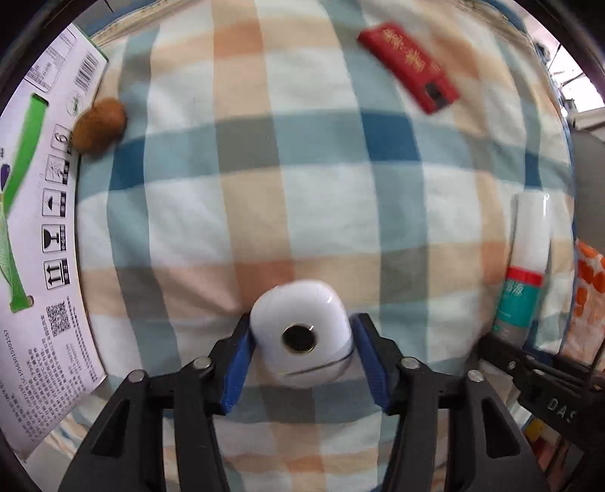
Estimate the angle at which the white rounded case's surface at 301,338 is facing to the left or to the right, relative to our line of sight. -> to the left by 5°
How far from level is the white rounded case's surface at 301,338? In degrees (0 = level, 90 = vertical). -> 8°
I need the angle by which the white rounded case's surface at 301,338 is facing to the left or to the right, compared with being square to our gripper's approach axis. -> to the left by 5°
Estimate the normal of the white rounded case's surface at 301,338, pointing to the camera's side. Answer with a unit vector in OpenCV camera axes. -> (-0.07, 0.03, -1.00)
